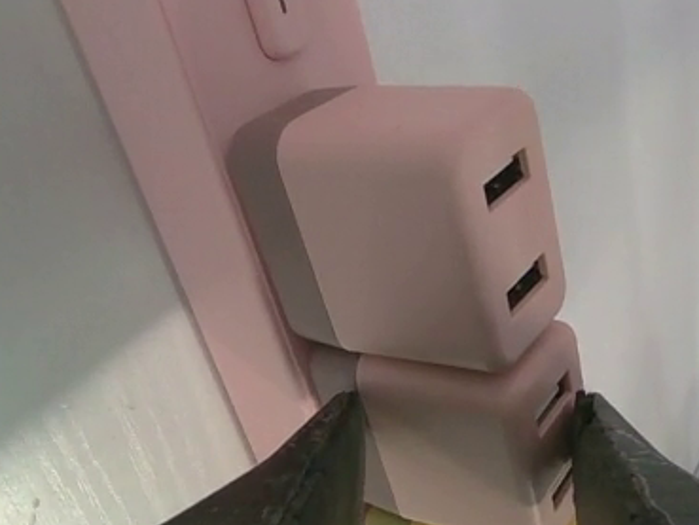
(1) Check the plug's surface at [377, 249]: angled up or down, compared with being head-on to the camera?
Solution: Down.
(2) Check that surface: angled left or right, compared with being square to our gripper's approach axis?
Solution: Left.
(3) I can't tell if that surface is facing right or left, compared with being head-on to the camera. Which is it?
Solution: Left.
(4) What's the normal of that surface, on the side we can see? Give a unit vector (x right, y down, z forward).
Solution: x=-0.57, y=0.49, z=-0.67
